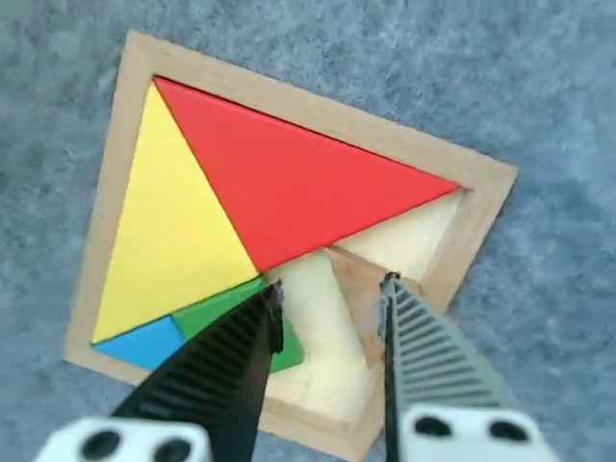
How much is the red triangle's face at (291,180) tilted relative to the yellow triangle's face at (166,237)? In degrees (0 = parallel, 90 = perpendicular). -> 1°.
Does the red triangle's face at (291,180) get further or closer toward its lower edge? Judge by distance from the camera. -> Further.
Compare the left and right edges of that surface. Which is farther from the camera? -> Left.
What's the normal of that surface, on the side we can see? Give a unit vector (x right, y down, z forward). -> x=-0.11, y=0.28, z=-0.95
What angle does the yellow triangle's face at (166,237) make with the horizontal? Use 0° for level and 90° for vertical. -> 1°.
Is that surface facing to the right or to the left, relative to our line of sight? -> Left.
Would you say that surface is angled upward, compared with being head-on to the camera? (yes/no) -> No.
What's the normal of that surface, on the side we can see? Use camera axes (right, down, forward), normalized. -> x=-0.12, y=0.29, z=-0.95
